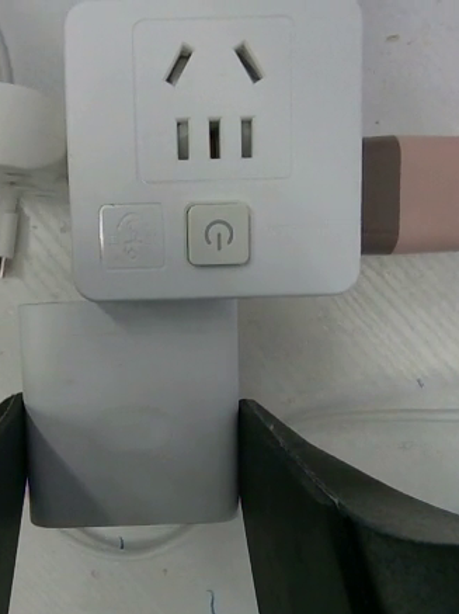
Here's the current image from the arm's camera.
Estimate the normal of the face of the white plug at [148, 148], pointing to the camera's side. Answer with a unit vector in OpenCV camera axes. (0.18, 0.08, -0.98)
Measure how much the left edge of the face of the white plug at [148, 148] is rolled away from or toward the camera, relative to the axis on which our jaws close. Toward by 1°
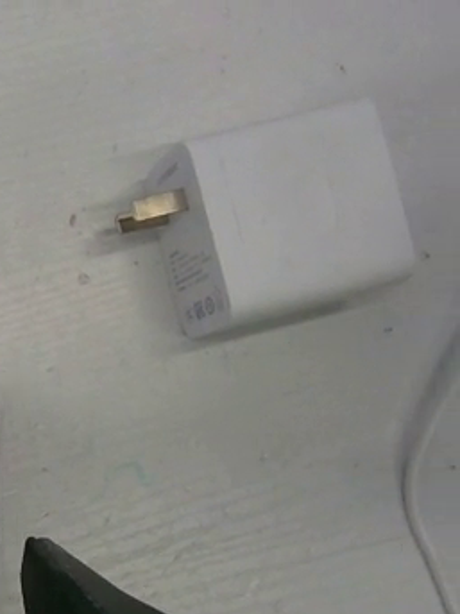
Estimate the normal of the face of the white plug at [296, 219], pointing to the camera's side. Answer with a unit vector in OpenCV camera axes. (0.45, -0.19, -0.87)
